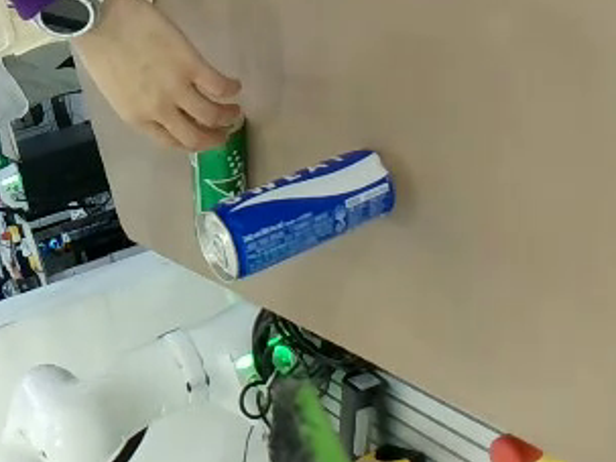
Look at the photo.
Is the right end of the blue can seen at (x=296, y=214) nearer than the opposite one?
No.
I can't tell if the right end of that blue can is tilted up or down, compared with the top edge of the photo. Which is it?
Up.
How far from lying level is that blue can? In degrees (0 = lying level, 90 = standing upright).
86 degrees.
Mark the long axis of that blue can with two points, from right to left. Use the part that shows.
(x=388, y=172) and (x=204, y=255)
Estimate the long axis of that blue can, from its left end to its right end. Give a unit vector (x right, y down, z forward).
(0.81, -0.37, 0.45)
